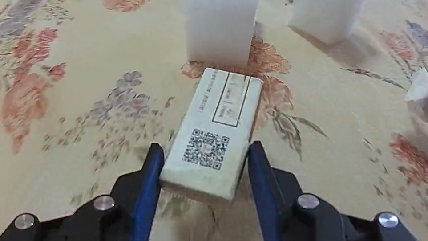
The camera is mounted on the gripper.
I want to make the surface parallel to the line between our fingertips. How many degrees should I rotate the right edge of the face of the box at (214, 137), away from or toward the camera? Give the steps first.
Normal (right, down, forward): [0.03, -0.56, -0.83]
Line between the fingertips: [1.00, 0.00, 0.04]
Result: 0°
